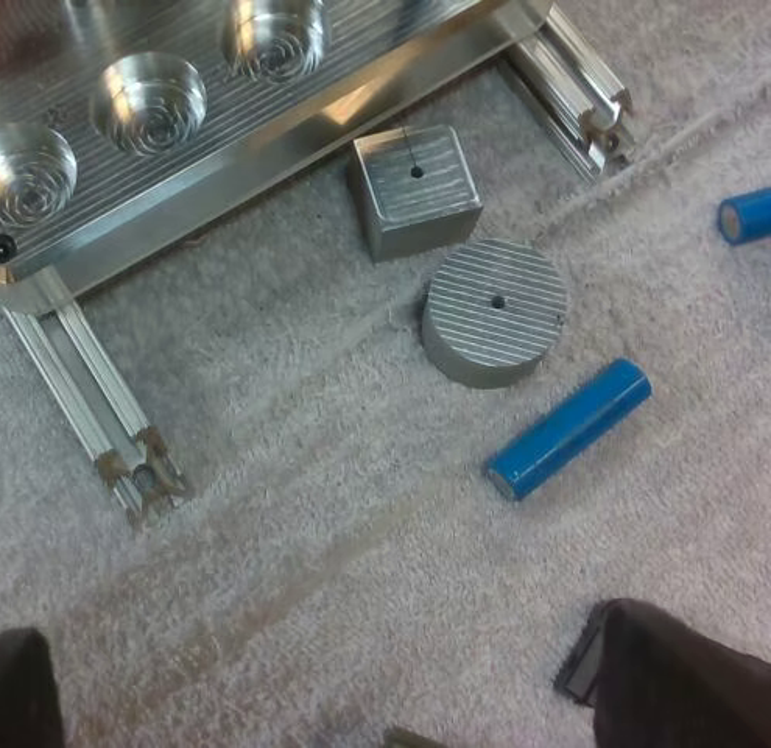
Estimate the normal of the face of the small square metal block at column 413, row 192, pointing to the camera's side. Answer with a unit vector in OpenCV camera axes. (0.06, -0.29, -0.96)
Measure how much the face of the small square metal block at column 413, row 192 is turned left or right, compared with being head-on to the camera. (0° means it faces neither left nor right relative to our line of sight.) Right by 5°.
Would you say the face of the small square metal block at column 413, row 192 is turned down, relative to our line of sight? No.
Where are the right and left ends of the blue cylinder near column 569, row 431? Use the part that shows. column 643, row 372 and column 497, row 487
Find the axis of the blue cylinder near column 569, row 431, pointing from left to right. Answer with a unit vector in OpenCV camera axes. (0.78, -0.59, 0.23)
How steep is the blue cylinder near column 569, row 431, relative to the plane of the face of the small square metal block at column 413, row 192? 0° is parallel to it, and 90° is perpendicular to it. 0°.
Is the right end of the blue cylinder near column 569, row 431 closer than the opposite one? No.
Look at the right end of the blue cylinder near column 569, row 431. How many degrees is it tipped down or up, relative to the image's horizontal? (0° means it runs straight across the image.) Up by 38°.
